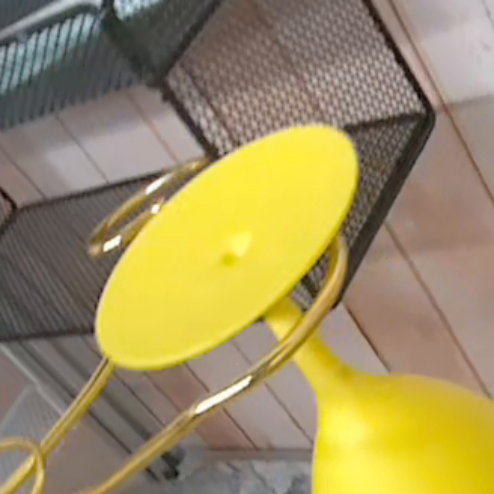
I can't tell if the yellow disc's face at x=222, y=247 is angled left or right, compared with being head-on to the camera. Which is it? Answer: Left
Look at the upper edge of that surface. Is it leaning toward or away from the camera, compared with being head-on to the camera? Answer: Away
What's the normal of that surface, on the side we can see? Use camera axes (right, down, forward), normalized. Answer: (-0.54, -0.71, -0.46)
